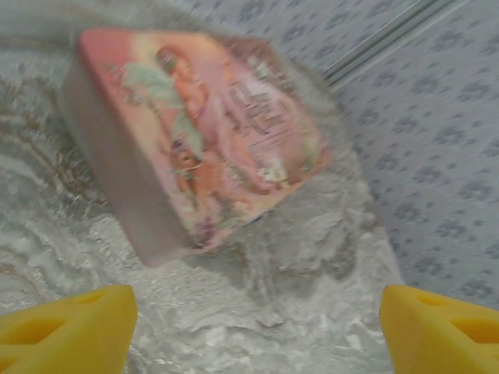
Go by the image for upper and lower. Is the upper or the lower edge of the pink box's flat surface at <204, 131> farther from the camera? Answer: The upper edge.
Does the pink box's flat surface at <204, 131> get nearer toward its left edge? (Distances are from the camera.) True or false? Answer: True.
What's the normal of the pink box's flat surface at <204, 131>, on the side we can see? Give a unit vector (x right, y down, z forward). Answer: (0.65, -0.36, -0.66)
